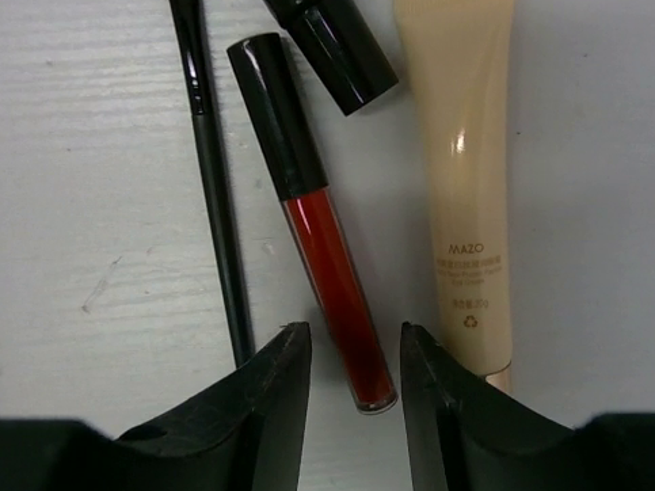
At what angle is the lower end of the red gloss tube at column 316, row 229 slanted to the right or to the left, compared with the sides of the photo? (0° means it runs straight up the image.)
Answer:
20 degrees to the right.
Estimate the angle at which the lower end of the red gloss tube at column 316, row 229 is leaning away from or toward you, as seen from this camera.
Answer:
15 degrees away from me.
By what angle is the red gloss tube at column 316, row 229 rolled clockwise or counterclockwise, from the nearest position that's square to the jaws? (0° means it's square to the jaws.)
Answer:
20 degrees counterclockwise.
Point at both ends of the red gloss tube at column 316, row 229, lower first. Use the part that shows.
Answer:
column 381, row 411 and column 249, row 38
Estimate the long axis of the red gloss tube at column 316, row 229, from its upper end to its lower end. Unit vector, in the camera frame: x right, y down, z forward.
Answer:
x=0.32, y=0.91, z=0.25
